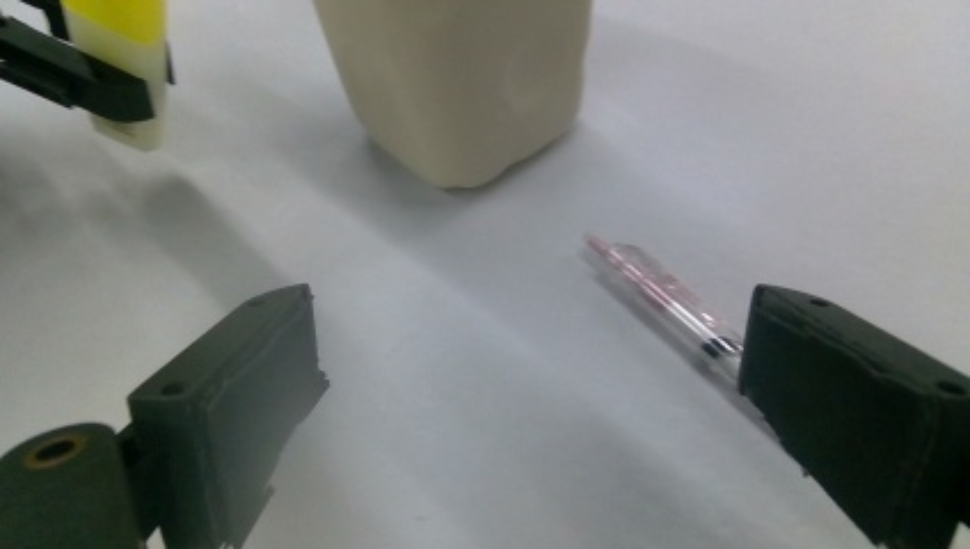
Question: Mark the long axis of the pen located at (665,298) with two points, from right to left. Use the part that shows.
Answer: (747,374) and (592,231)

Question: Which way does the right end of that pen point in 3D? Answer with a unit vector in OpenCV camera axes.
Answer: x=0.53, y=0.64, z=-0.56

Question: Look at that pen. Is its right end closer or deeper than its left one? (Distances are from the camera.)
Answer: Closer

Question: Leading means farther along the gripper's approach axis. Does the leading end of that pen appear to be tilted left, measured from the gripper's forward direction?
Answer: Yes

